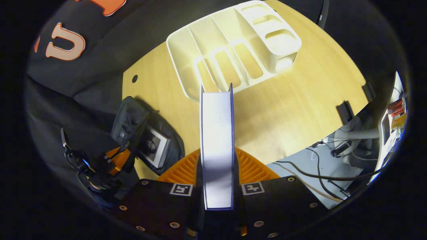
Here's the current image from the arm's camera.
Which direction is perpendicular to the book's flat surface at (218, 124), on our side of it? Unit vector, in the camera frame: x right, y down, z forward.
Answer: [-0.03, 0.02, -1.00]
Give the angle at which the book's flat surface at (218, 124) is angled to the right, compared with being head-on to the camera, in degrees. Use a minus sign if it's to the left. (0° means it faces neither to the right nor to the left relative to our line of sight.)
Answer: 0
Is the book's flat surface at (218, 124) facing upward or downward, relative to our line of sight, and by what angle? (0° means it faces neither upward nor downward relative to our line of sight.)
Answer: down by 3 degrees
